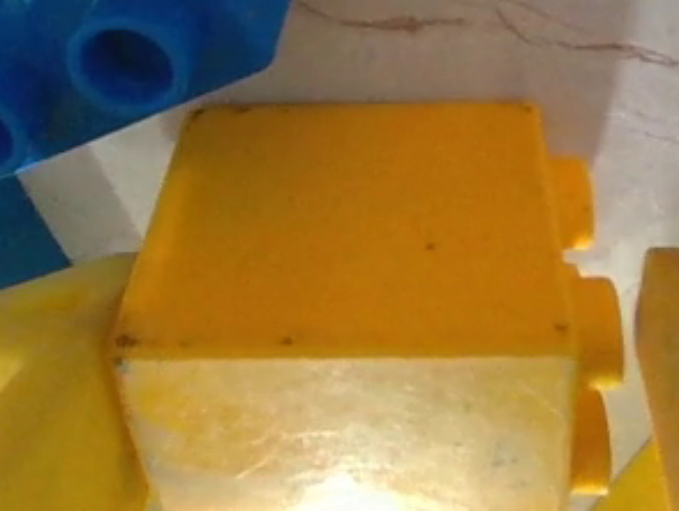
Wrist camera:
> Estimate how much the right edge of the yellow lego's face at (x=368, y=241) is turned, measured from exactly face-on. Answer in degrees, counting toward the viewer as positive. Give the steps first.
Normal (right, down, forward): [-0.09, -0.67, -0.73]
Result: 6
